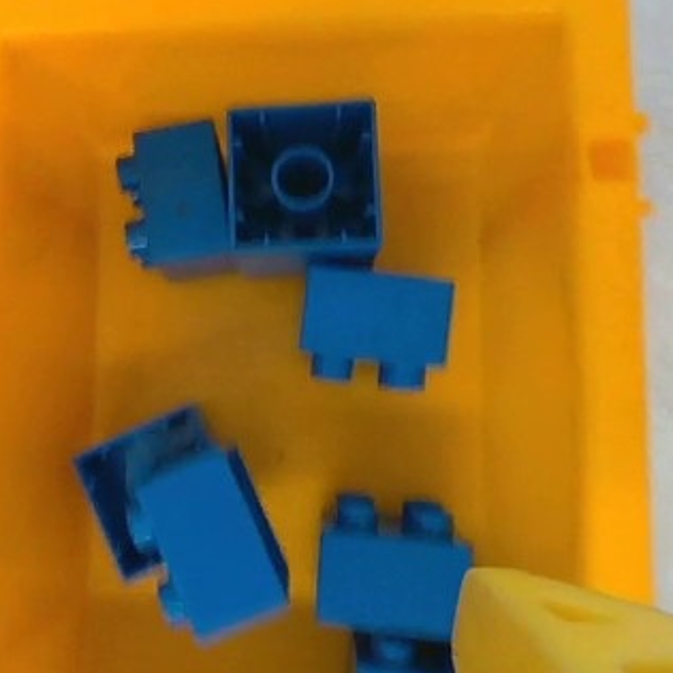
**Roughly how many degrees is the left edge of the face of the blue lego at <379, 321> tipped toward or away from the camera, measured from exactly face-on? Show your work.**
Normal (right, down, forward): x=0.04, y=-0.06, z=-1.00
Result: 5° toward the camera

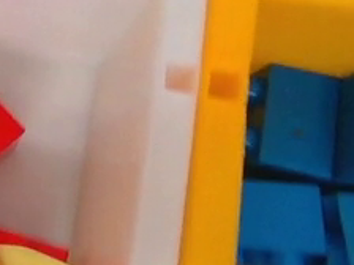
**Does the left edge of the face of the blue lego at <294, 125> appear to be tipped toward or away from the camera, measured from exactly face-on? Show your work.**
Normal (right, down, forward): x=0.22, y=-0.15, z=-0.96
Result: Toward the camera

